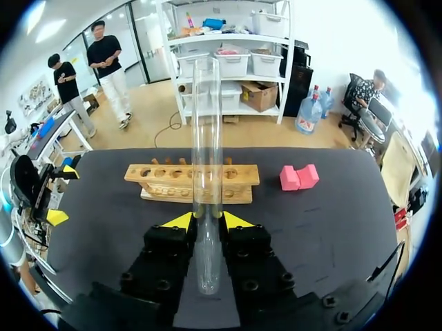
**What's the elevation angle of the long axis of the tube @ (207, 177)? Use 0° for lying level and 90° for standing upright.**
36 degrees

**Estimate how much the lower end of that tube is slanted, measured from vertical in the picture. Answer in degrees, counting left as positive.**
-1

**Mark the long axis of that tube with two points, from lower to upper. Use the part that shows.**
(209, 294) and (207, 58)

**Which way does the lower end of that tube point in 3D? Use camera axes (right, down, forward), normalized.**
(0.01, 1.00, 0.00)

